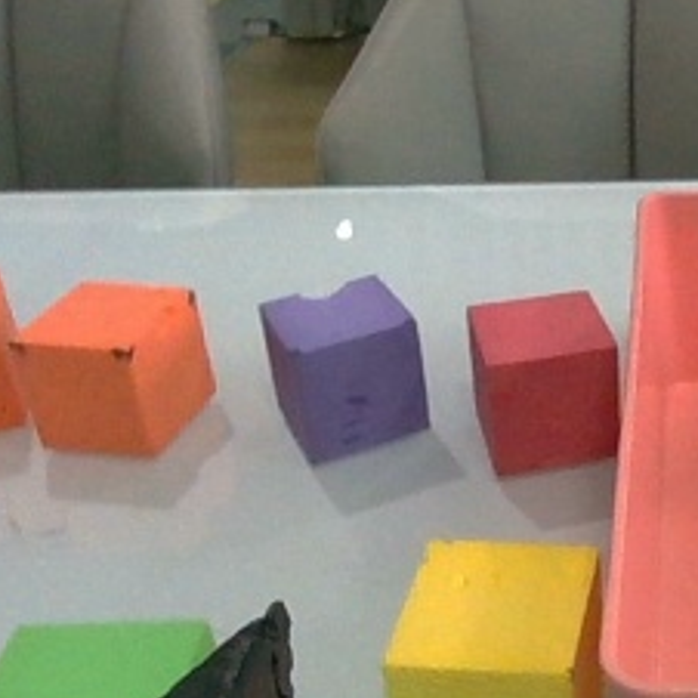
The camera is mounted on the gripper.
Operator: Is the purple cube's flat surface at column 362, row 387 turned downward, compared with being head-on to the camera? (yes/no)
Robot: yes
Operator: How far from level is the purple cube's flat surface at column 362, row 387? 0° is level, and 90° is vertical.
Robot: 88°
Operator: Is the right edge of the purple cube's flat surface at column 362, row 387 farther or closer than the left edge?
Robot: farther
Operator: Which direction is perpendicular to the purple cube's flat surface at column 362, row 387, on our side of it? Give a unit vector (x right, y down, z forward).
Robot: x=0.32, y=0.45, z=-0.83
